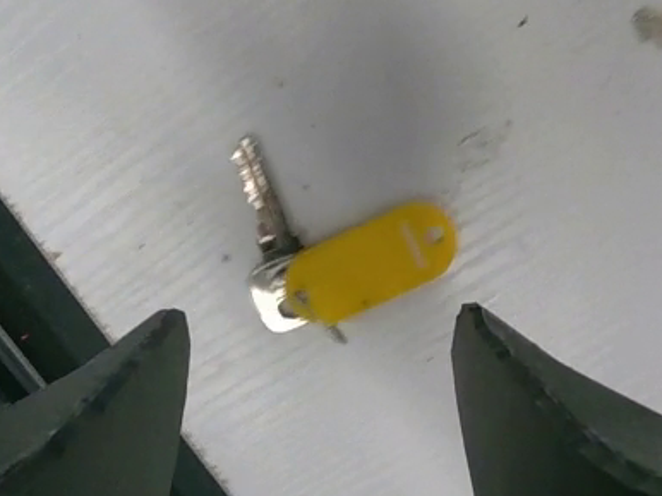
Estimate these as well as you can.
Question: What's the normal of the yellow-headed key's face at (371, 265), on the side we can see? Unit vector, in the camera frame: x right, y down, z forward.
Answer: x=0.07, y=0.17, z=-0.98

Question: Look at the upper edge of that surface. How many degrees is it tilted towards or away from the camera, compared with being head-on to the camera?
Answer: towards by 11 degrees

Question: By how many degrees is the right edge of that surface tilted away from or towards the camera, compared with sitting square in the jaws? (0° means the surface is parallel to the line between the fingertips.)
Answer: away by 4 degrees

